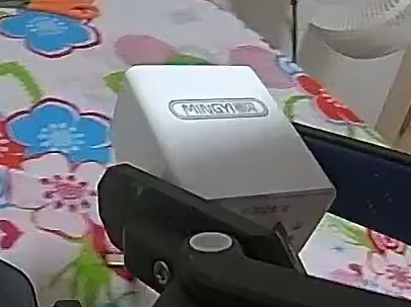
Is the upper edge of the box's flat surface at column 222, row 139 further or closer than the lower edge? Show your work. Normal (right, down, forward): x=0.30, y=-0.68, z=-0.67
Result: further
